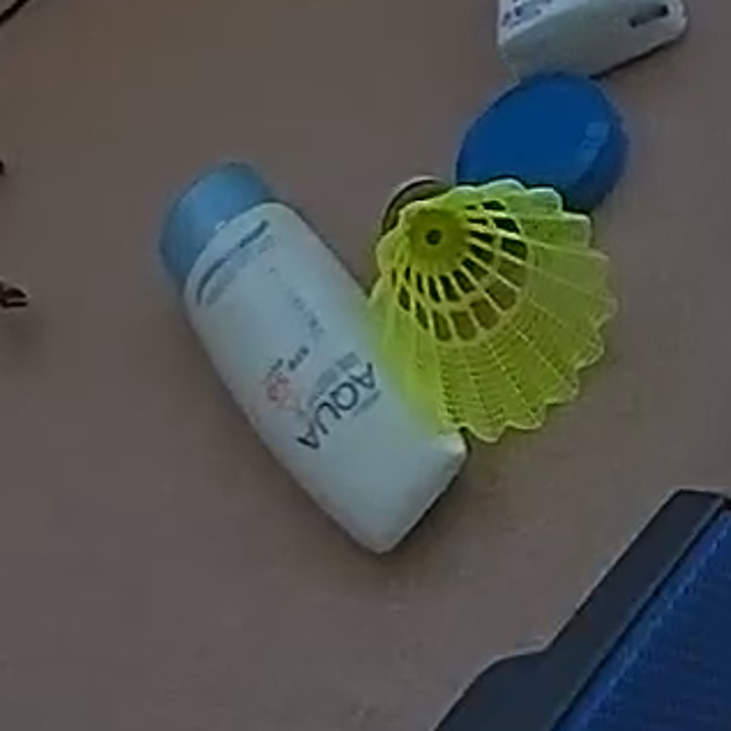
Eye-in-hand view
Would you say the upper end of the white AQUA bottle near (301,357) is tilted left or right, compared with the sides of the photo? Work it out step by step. Ends: upper (203,175); lower (411,532)
Result: Left.
